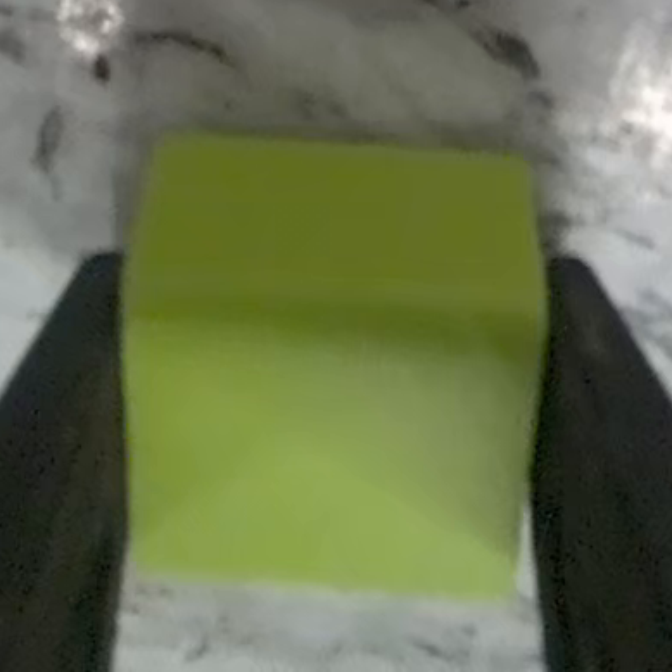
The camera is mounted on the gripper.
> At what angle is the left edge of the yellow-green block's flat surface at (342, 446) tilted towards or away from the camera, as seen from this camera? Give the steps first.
Normal (right, down, forward): x=-0.01, y=0.73, z=-0.68
Result: 0 degrees
